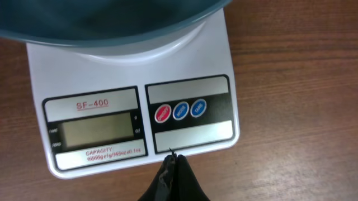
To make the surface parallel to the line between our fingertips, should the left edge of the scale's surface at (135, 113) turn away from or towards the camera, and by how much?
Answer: turn it 8° away from the camera
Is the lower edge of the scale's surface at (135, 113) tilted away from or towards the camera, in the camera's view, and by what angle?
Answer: 7° away
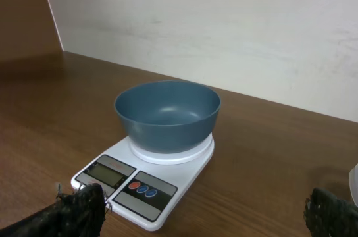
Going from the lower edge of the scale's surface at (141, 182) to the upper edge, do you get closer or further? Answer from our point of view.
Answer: further
